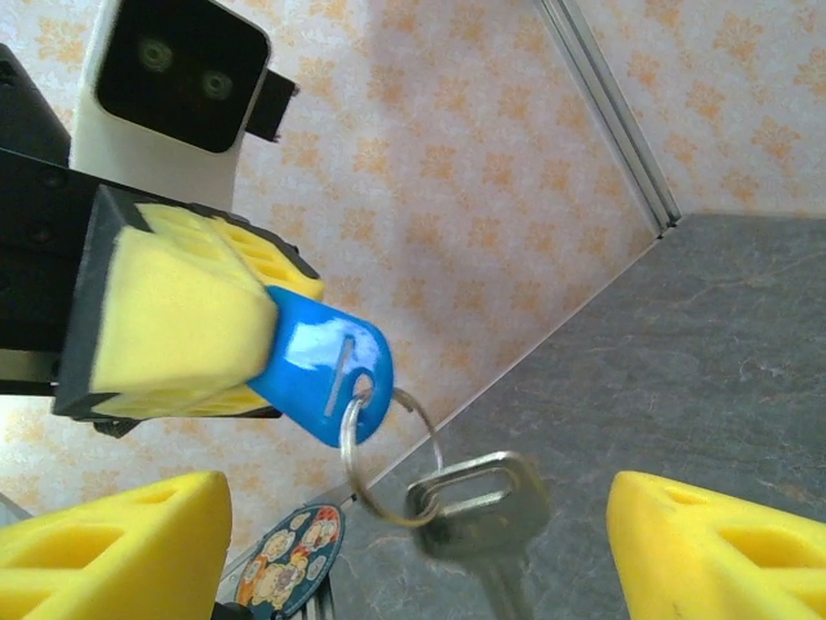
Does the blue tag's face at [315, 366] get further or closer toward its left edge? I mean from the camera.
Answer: Further.
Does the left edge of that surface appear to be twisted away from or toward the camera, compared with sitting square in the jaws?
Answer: Away.
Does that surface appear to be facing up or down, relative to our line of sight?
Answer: Up.
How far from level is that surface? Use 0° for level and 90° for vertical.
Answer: 42 deg.
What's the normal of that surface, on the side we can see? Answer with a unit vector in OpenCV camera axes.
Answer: [-0.65, -0.17, -0.74]
